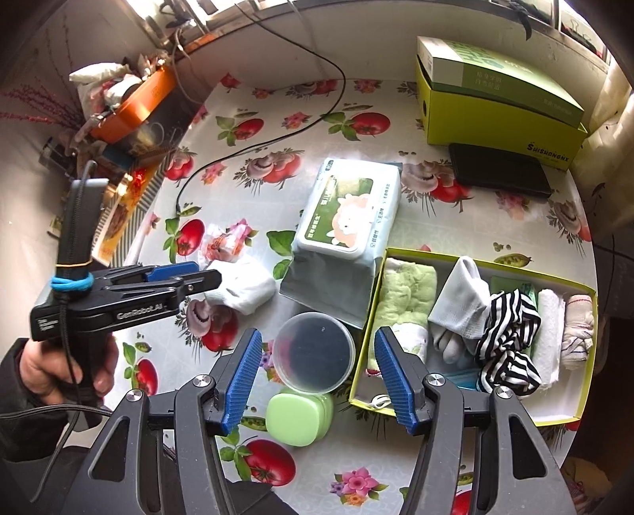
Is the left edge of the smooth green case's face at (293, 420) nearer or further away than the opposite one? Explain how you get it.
Normal (right, down, forward): (-0.26, -0.38, -0.89)
Result: Further away.
